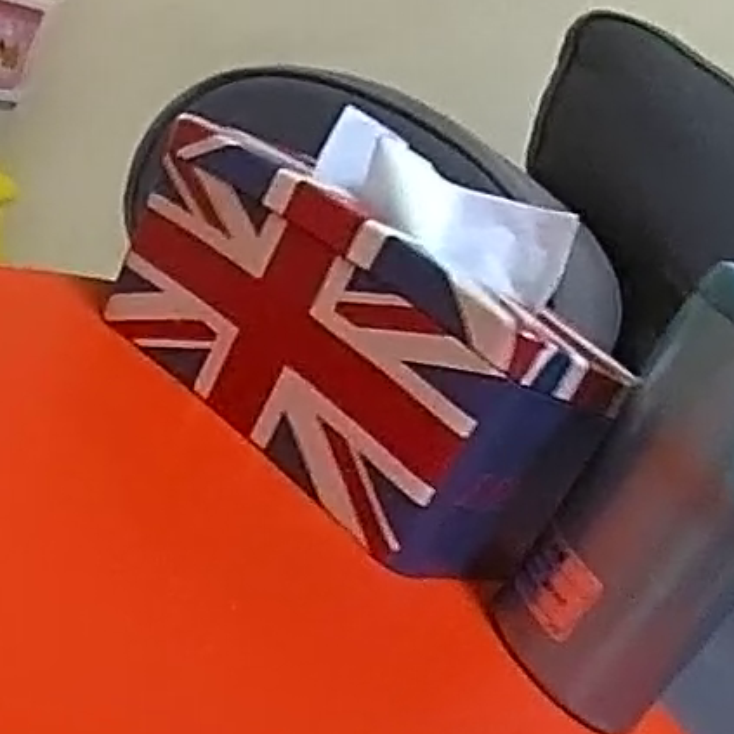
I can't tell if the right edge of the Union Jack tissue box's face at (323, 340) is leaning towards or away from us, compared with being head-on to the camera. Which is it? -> towards
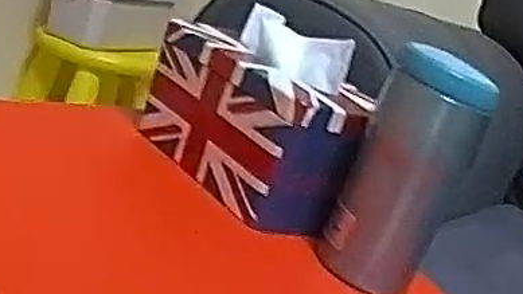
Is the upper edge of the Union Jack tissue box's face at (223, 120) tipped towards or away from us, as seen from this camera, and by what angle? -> away by 8°
